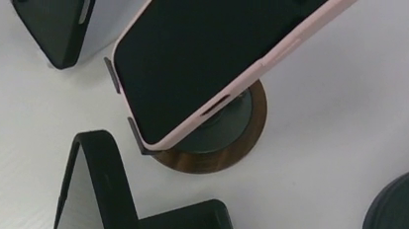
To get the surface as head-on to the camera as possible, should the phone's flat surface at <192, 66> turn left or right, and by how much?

turn it right by 41 degrees

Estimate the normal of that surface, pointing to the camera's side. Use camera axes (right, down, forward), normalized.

x=-0.63, y=-0.06, z=-0.77

